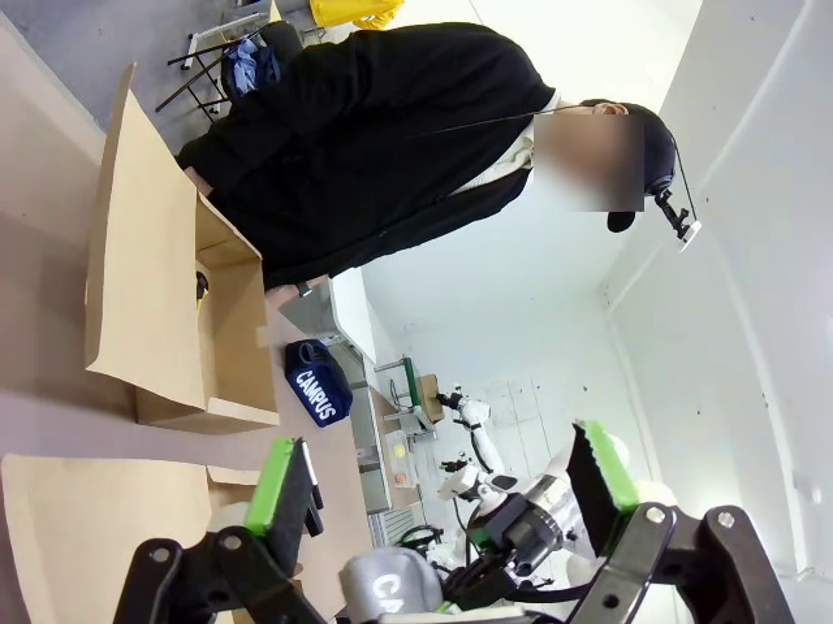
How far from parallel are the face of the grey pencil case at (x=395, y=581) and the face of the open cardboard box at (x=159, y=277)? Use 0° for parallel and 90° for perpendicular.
78°

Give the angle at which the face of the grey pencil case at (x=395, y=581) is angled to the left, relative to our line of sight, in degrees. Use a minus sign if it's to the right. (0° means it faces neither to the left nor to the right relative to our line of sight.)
-13

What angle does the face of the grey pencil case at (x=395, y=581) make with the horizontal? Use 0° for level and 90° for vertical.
65°

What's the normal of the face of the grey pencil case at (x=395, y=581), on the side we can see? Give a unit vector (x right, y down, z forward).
(0.27, -0.45, -0.85)

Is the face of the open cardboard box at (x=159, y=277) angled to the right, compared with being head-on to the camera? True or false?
true

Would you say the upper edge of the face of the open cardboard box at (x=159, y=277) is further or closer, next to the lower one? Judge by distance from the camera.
further

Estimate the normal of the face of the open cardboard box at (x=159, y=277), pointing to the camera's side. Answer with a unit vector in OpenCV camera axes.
(0.97, -0.17, 0.15)

